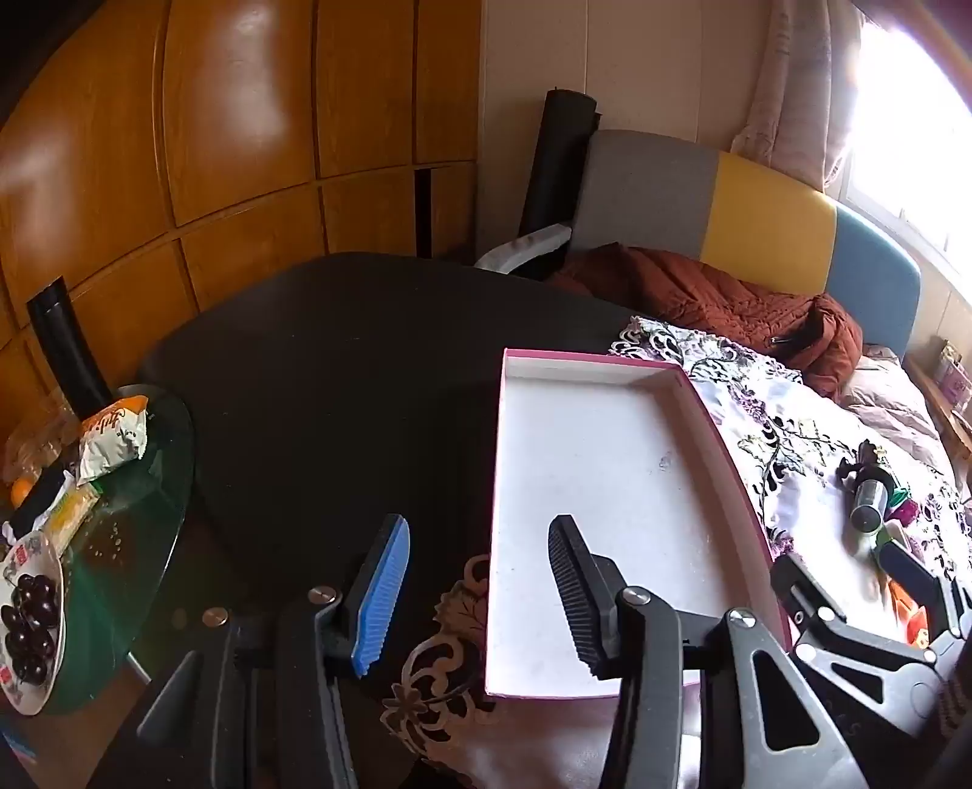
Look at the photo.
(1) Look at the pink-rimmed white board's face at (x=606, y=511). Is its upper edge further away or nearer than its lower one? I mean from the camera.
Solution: Further away
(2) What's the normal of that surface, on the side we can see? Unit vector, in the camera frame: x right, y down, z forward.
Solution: (0.02, -0.79, -0.61)
